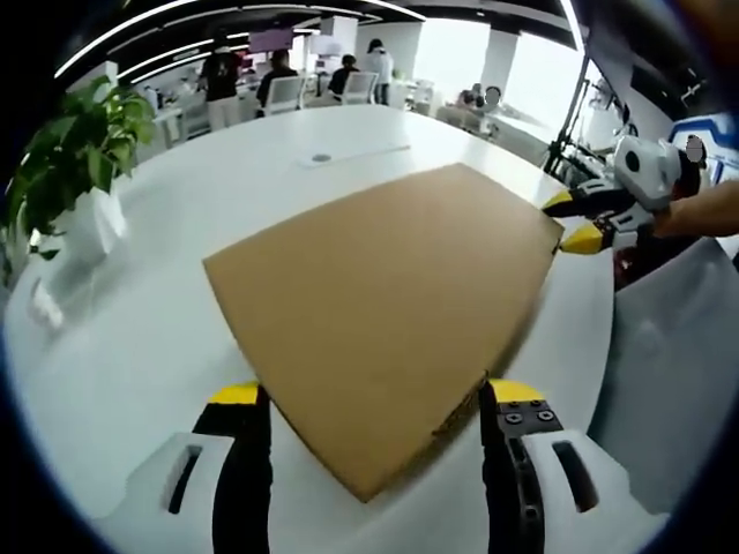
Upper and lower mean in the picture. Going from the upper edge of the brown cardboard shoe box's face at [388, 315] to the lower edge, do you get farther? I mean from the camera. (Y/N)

N

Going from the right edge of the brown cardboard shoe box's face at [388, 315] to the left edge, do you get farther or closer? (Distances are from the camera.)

closer

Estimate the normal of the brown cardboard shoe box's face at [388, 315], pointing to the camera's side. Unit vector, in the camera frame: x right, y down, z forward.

(0.07, -0.64, -0.76)

